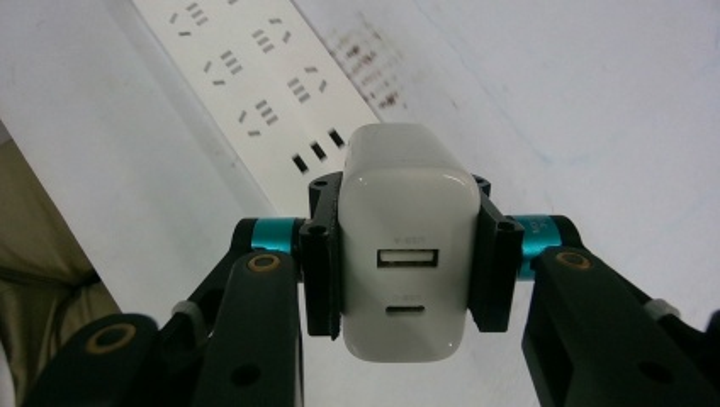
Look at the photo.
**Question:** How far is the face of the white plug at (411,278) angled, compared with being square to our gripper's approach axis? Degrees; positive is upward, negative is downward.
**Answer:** -1

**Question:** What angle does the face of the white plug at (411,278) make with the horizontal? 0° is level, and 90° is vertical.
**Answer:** 24°.

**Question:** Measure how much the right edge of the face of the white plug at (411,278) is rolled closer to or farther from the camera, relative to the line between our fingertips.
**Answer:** Farther from the camera by 1°.

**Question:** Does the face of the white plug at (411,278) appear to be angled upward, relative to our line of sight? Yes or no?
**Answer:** No.

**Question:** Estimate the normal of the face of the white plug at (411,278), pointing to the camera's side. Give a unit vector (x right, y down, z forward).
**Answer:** x=0.02, y=0.33, z=-0.95

